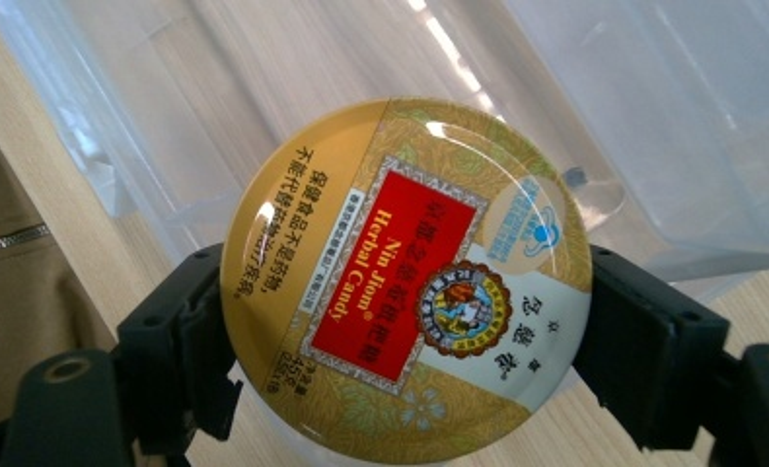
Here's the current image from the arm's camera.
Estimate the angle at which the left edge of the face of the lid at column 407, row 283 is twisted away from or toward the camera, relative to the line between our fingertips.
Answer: 1 degree away from the camera
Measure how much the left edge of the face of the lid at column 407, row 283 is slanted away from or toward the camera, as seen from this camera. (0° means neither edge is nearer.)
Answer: 5 degrees toward the camera
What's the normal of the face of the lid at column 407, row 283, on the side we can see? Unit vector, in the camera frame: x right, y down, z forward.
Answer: (0.04, 0.07, -1.00)
